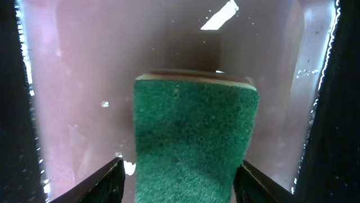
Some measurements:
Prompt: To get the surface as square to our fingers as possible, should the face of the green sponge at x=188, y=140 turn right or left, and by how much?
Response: Turn it 2° right.

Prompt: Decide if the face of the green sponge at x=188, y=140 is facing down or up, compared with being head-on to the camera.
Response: Down.

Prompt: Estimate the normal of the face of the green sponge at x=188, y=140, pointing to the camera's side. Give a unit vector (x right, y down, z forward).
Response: [-0.04, 0.27, -0.96]

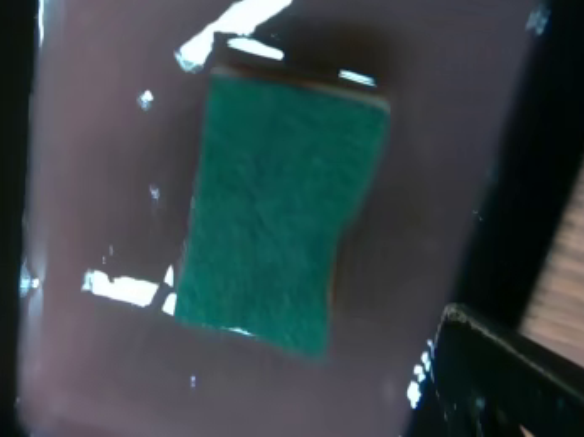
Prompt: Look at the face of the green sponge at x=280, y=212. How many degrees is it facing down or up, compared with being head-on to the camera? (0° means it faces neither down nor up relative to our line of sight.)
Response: 22° down.

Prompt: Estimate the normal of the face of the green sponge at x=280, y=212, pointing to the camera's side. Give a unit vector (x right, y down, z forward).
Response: [-0.04, 0.38, -0.92]

